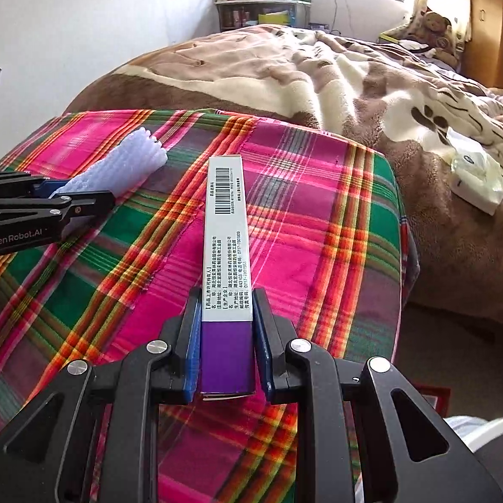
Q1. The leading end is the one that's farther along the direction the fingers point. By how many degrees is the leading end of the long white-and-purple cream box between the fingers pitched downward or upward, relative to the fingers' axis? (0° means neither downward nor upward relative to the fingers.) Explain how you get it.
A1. Ends: upper (223, 155); lower (230, 398)
Axis, lower to upper (right, down, forward): [-0.07, -0.88, 0.47]
Fingers: [-0.10, -0.33, 0.94]
Result: 43° up

